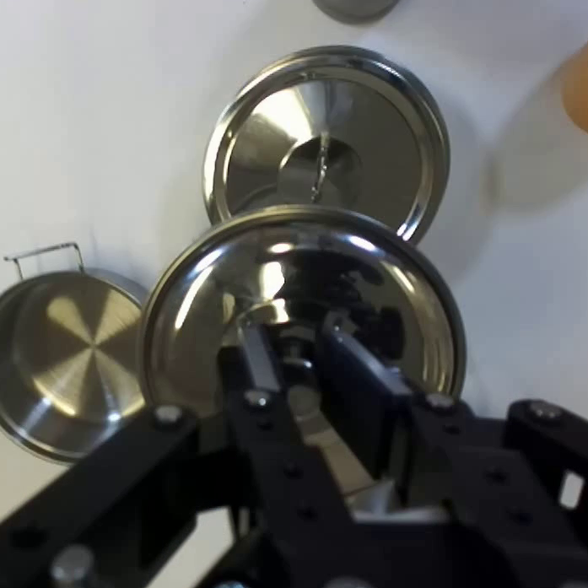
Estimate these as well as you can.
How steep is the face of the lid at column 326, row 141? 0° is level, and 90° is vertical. 4 degrees
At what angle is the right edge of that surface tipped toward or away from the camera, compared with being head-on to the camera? 3 degrees away
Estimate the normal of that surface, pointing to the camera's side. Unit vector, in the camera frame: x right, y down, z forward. x=0.00, y=0.20, z=-0.98
